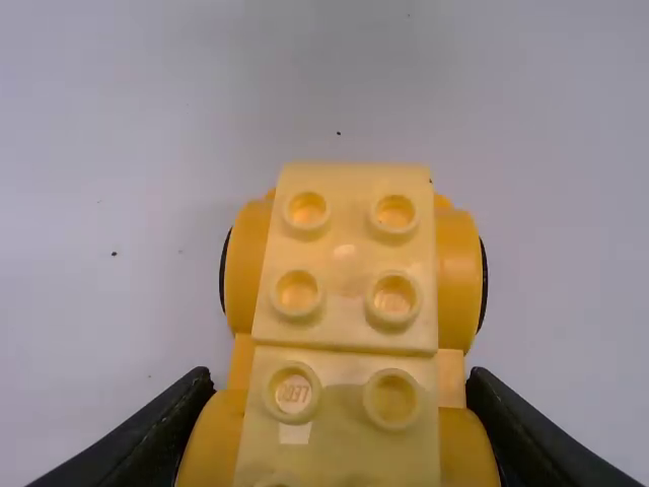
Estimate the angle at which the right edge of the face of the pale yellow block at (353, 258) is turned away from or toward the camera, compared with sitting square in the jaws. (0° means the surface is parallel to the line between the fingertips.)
toward by 1 degree
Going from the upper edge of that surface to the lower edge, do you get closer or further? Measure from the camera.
closer
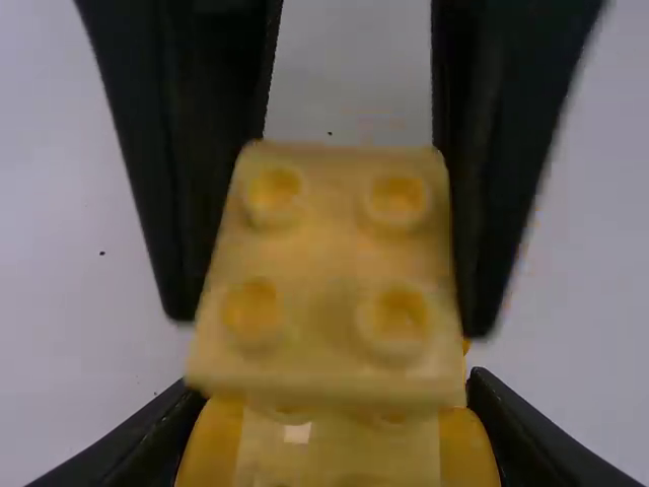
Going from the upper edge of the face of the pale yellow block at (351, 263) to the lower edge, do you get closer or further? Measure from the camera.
closer
